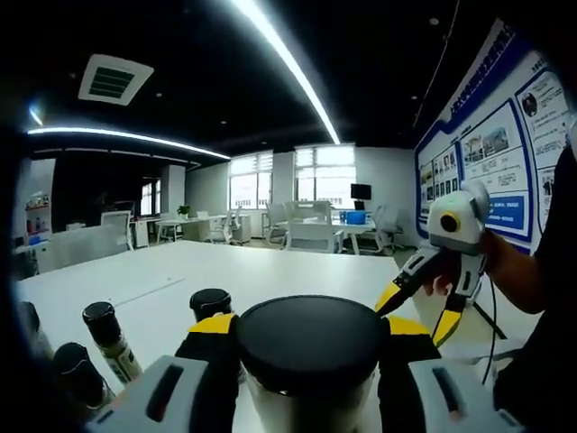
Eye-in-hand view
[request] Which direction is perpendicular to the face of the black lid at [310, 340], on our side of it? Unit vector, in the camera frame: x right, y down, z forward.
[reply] (-0.01, -1.00, -0.02)
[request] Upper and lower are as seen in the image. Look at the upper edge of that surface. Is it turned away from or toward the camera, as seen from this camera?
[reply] away from the camera
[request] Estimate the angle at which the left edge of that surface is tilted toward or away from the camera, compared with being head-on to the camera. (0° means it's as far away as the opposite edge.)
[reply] 1° toward the camera
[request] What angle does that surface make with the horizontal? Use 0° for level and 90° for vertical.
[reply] 1°
